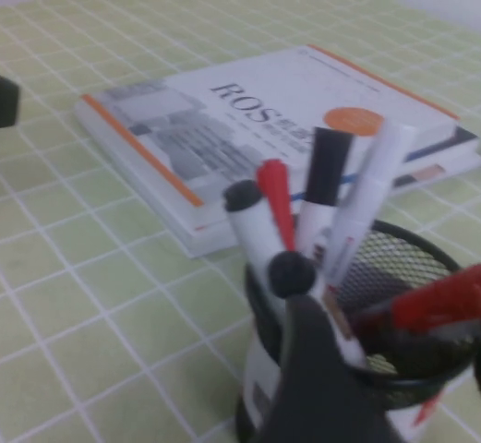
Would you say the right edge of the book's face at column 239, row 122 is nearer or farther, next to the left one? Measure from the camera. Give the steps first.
Normal (right, down, forward): [0.10, -0.78, -0.62]
Result: Farther
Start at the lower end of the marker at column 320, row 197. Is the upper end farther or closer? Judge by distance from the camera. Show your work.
Ends: upper column 334, row 129; lower column 307, row 263
Axis, lower to upper (right, down, forward): [0.15, -0.96, -0.25]
Result: Closer
